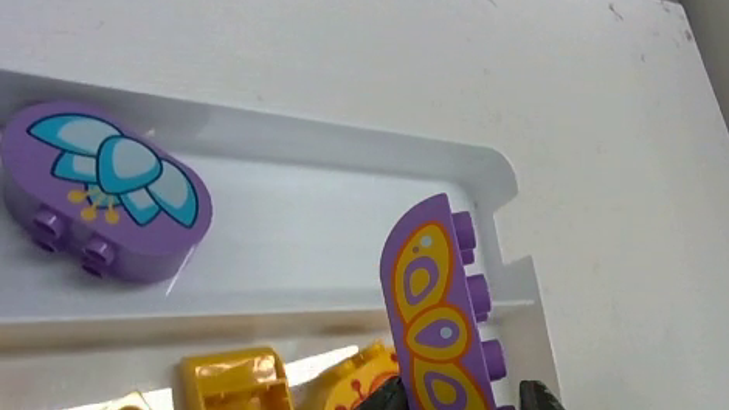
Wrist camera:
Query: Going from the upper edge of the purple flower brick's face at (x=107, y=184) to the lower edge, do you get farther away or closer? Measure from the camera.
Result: closer
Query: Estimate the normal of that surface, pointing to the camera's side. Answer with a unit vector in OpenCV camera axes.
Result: x=0.42, y=-0.39, z=-0.82
